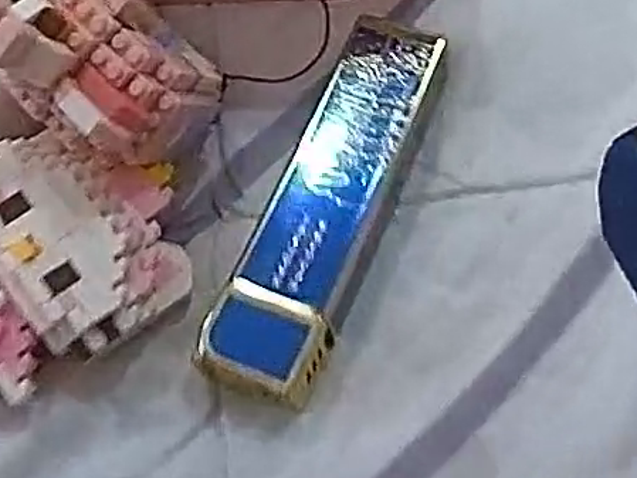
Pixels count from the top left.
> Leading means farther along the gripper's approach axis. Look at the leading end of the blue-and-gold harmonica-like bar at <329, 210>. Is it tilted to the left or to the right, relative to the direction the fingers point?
to the right
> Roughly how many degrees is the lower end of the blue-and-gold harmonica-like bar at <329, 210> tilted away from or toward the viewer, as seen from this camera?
21° toward the viewer
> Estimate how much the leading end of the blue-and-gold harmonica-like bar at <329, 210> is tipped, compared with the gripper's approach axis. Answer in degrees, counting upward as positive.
35
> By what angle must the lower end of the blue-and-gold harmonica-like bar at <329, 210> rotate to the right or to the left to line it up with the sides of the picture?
turn it 24° to the right
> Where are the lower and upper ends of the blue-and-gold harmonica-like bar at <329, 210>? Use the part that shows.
<243, 393> and <407, 23>
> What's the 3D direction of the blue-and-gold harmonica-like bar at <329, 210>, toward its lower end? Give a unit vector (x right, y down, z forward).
(-0.37, 0.87, -0.31)
